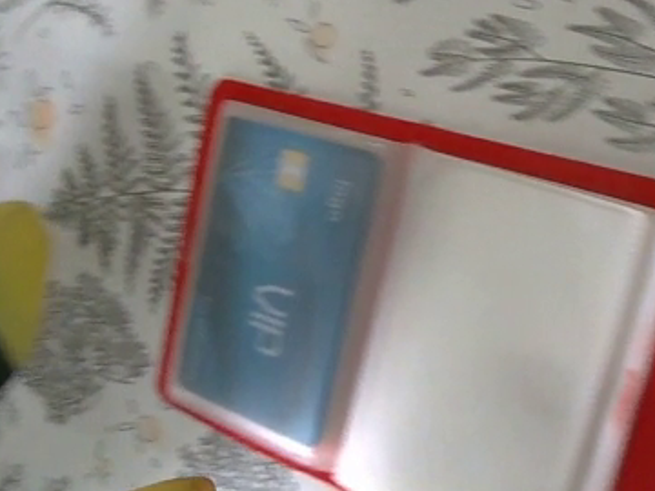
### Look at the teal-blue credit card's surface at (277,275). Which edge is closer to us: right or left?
right

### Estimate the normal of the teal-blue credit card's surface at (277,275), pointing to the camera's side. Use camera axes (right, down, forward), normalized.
x=-0.56, y=0.02, z=-0.83

